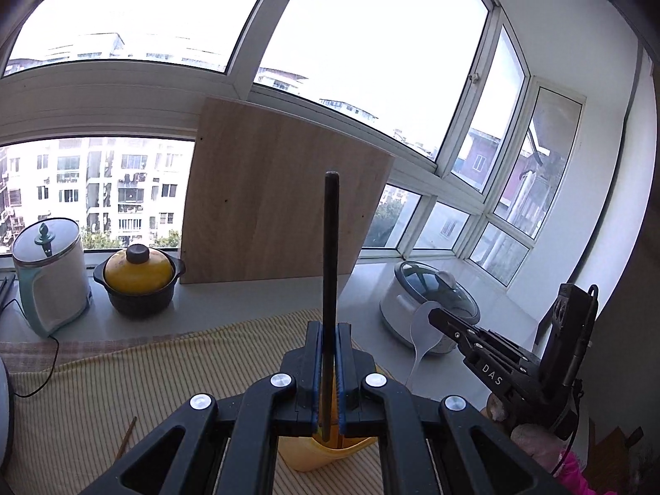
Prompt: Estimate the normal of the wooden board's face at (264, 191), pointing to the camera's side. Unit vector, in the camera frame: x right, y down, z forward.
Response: (0.56, 0.46, -0.69)

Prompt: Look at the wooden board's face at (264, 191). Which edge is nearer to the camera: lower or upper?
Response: the upper edge

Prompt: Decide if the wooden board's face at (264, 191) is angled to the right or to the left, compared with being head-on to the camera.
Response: to the right

